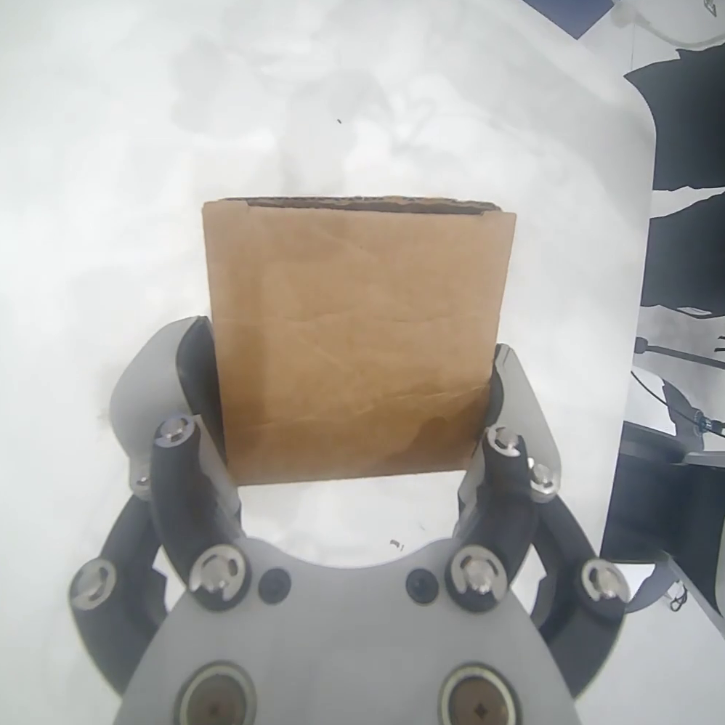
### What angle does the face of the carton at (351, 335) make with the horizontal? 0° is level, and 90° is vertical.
23°

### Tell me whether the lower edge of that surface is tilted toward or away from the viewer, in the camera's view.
away from the viewer

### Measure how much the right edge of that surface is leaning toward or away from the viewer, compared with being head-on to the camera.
8° away from the viewer

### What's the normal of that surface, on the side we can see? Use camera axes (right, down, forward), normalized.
x=0.17, y=0.35, z=-0.92

